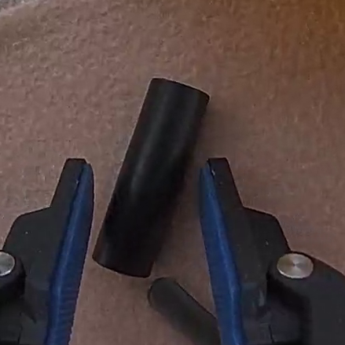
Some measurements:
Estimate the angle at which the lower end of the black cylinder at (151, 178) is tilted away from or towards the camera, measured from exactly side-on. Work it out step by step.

Ends: lower (119, 273); upper (182, 83)
Axis, upper to lower (right, down, forward): [-0.31, 0.95, 0.05]
Result: 5 degrees away from the camera

